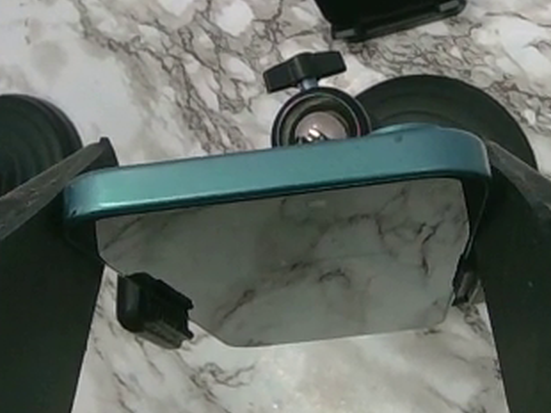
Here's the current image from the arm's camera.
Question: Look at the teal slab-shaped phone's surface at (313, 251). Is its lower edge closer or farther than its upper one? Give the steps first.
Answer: Normal (right, down, forward): (0.07, 0.93, -0.37)
Result: Farther

